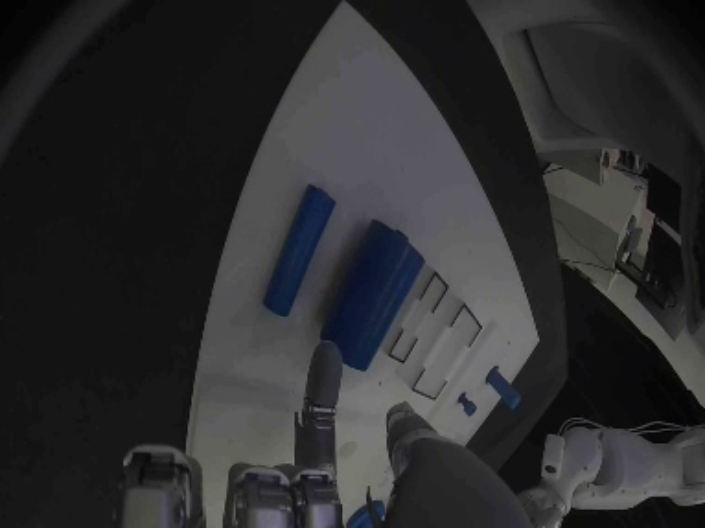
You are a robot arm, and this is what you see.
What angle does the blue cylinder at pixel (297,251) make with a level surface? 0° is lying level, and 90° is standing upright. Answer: 1°
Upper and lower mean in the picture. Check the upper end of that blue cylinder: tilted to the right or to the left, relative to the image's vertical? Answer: right
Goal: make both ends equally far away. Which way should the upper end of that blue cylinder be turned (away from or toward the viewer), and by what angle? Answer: turn it away from the viewer by 5°
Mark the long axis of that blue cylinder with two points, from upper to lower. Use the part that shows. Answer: (324,191) and (273,311)
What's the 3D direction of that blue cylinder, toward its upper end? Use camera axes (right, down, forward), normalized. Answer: x=0.51, y=-0.86, z=-0.02
